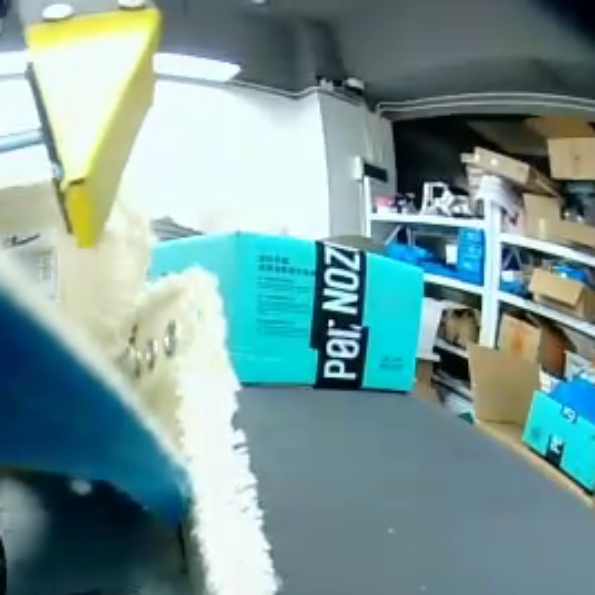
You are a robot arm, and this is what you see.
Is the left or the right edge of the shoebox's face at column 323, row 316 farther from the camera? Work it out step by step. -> Normal (right, down, forward): [0.49, 0.10, -0.87]
Result: right
